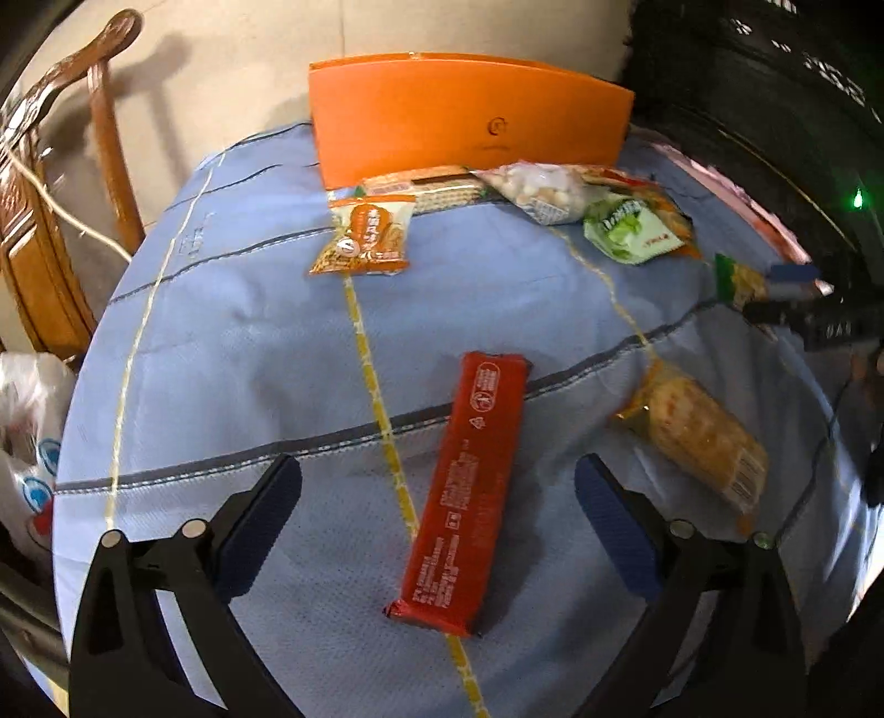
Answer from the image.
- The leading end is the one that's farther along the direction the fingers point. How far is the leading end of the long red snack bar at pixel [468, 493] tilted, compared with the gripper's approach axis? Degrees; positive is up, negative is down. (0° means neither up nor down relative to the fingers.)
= 38
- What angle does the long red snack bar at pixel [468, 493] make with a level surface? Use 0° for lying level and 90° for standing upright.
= 0 degrees
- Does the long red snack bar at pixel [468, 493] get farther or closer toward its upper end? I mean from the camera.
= farther
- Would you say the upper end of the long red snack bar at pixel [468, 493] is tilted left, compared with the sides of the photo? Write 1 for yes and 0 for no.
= 0
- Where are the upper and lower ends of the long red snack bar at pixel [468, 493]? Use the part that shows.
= [497, 350] and [432, 632]
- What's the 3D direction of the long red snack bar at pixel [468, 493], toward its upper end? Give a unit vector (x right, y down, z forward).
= x=0.24, y=-0.77, z=0.59
